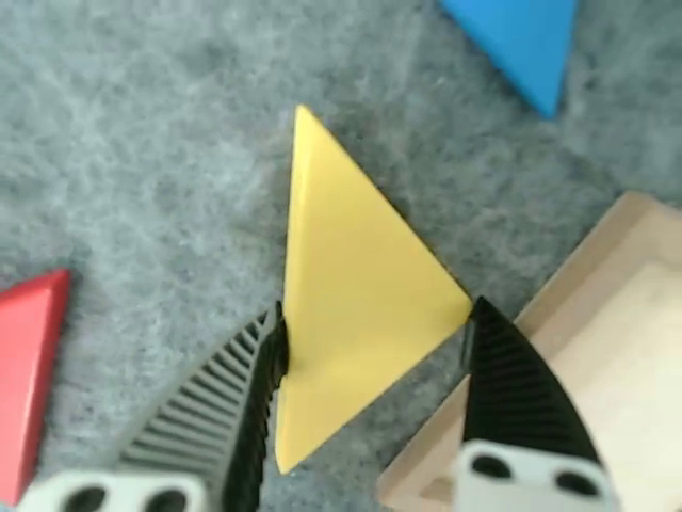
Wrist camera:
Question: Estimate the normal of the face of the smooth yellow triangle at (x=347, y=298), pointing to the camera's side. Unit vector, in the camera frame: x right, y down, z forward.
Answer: [0.10, 0.51, -0.86]

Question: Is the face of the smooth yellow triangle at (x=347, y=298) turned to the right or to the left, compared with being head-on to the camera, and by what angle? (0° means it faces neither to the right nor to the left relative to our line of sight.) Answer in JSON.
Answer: {"direction": "right", "degrees": 8}

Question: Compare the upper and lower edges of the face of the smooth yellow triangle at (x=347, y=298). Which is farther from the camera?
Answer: lower

